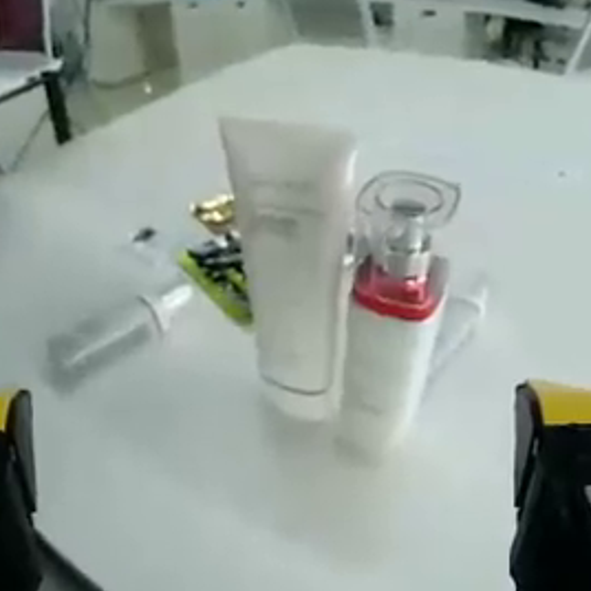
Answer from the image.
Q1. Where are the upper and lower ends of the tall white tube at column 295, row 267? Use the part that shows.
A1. column 288, row 112 and column 301, row 421

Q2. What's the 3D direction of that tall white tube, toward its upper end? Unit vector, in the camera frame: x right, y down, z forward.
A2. [-0.03, -0.79, -0.61]

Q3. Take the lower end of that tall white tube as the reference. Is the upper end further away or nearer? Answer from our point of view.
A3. Nearer.

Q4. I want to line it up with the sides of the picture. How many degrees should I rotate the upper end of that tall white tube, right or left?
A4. Turn it 2° right.

